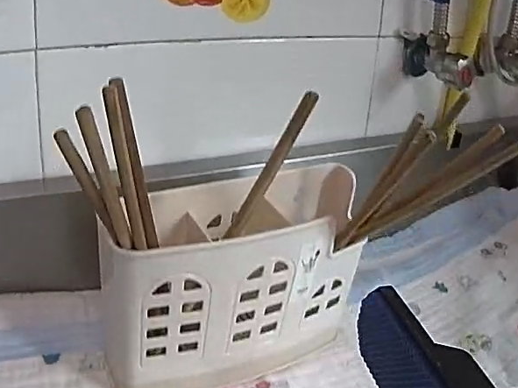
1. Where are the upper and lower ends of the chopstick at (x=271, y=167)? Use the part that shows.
(x=314, y=91) and (x=227, y=241)
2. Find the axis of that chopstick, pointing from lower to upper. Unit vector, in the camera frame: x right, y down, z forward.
[0.48, -0.82, -0.31]
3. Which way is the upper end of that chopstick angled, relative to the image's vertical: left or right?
Right
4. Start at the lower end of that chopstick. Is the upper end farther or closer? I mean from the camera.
Closer
